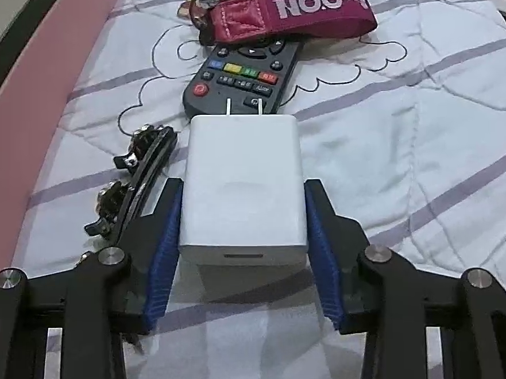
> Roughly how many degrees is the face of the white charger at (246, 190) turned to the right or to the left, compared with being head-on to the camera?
left by 1°
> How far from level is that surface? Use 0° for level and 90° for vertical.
1°
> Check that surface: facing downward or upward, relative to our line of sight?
up
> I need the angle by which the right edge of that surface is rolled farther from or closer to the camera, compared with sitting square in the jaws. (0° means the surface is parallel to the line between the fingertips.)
closer by 2°
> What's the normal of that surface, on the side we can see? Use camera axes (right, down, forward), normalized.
x=0.00, y=-0.44, z=-0.90
